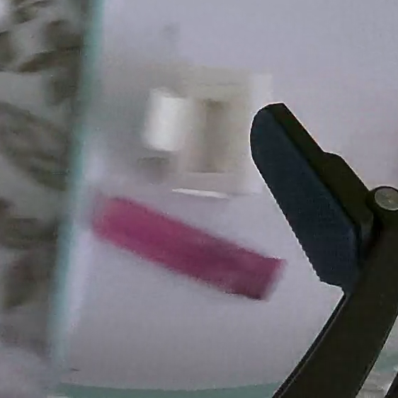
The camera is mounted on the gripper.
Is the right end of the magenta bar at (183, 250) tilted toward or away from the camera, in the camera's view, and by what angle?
4° away
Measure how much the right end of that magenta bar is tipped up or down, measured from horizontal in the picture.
24° down
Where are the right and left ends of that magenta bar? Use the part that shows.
(275, 286) and (94, 206)
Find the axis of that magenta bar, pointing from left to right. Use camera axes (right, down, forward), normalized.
(0.90, 0.43, 0.05)
